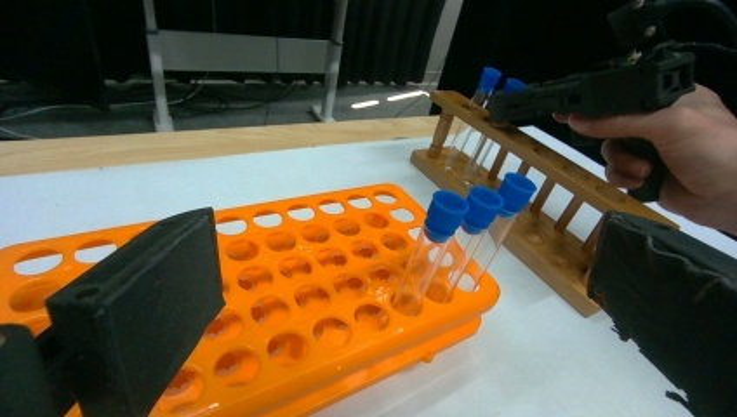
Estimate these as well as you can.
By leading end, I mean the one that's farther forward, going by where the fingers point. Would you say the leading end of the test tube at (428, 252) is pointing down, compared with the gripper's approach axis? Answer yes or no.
yes
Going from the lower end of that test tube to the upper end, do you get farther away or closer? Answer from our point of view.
closer
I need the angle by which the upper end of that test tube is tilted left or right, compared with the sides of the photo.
23 deg right
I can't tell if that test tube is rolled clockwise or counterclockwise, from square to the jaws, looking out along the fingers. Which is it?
clockwise
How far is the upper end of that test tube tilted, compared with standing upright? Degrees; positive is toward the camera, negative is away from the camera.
1
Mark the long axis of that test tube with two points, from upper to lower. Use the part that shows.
(453, 192) and (402, 313)
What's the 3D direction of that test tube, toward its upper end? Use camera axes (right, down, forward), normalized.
(0.20, -0.78, -0.60)
